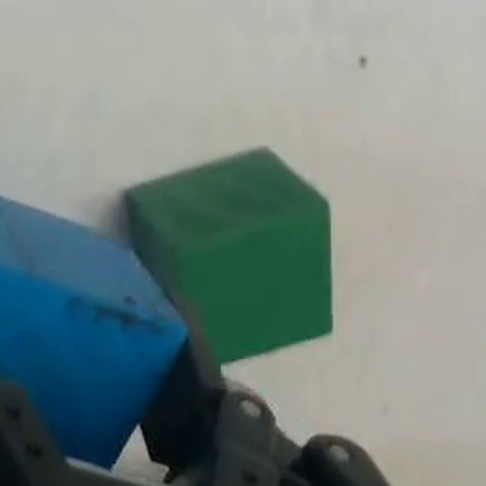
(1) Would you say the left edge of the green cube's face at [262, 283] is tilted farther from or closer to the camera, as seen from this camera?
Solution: closer
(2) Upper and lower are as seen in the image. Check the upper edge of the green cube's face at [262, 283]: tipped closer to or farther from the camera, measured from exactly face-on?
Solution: closer
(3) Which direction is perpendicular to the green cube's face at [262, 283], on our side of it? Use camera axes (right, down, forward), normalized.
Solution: (0.38, 0.39, -0.84)
